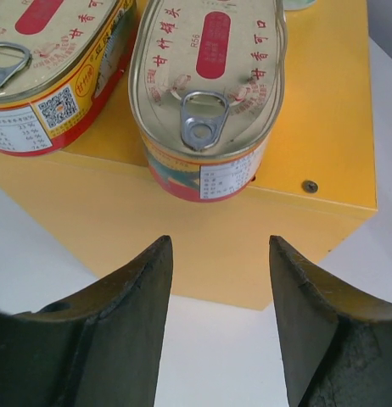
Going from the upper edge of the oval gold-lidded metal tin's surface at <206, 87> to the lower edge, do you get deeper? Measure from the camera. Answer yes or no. No
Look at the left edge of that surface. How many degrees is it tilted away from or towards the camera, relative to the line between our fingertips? Towards by 5°
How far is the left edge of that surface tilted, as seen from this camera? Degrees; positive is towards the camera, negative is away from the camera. 3
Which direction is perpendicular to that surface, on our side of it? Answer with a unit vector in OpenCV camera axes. (0.00, -0.46, -0.89)
